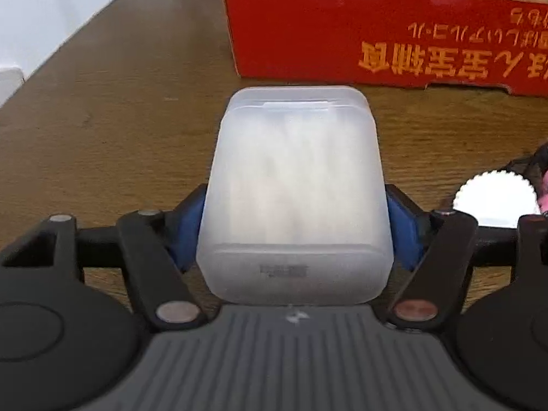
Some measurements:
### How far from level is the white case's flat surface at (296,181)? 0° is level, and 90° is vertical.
4 degrees

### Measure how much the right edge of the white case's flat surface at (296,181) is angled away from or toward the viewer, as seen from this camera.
toward by 1 degree

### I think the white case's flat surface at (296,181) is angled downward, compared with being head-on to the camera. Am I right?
no

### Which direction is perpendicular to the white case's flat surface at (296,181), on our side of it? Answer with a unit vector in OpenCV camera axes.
(-0.05, -0.61, -0.79)

